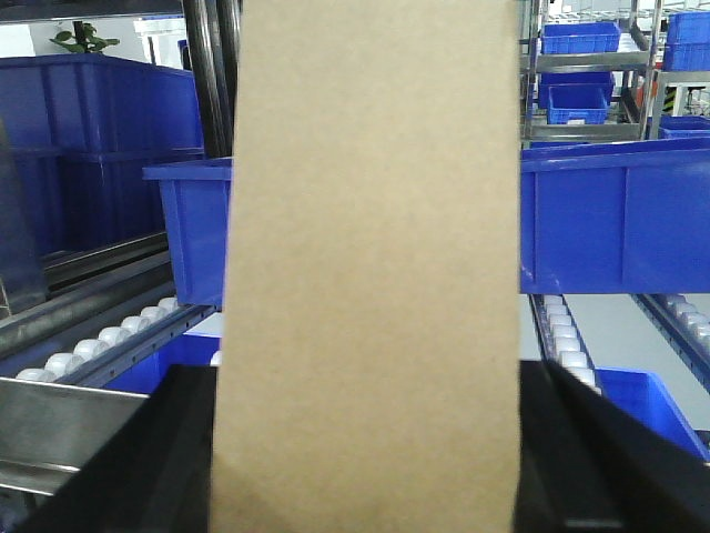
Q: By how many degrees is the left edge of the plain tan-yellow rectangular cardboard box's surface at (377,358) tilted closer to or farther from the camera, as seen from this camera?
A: 0°
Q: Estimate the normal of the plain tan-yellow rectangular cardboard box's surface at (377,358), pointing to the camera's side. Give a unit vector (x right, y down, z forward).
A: x=-0.05, y=0.05, z=-1.00
